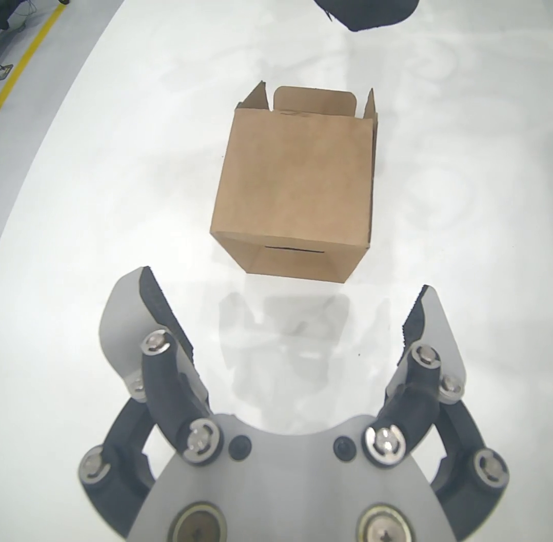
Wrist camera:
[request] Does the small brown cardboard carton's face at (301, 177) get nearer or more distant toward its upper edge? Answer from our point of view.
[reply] more distant
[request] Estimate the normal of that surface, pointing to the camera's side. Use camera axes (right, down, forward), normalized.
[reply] [-0.10, -0.26, -0.96]
